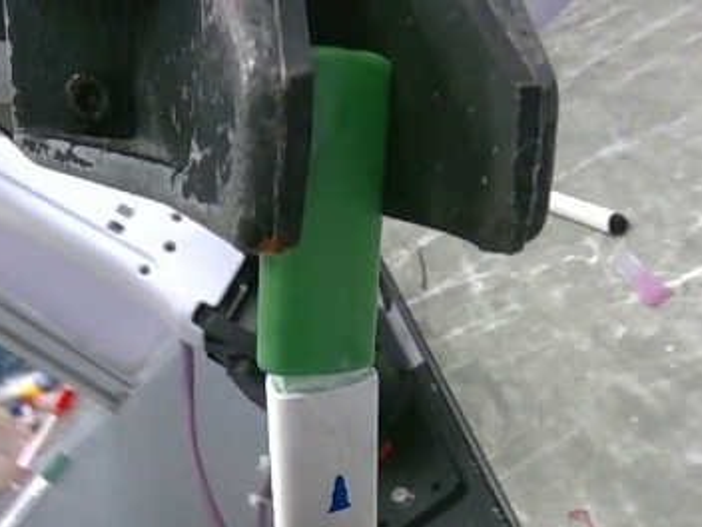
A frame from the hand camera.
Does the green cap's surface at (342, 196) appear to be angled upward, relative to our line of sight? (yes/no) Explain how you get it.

Normal (right, down, forward): (0.06, 0.50, -0.87)
Result: No.

